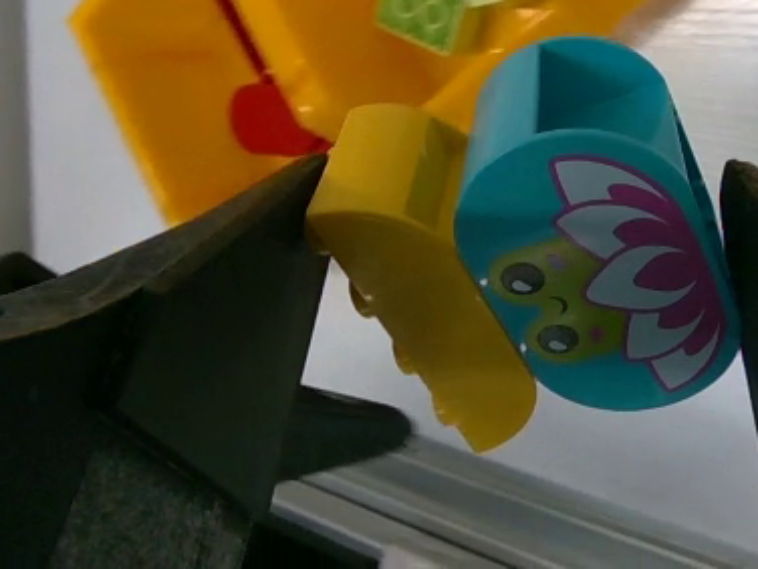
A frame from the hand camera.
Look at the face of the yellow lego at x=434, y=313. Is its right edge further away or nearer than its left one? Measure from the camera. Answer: Nearer.
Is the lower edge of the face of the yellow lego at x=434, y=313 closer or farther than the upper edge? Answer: Farther.
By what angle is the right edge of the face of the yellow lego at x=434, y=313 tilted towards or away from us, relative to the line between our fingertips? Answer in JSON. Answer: {"direction": "towards", "degrees": 4}
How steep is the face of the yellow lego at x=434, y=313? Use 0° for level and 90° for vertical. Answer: 33 degrees.
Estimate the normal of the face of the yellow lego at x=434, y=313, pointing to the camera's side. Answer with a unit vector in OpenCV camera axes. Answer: x=-0.24, y=0.69, z=-0.68
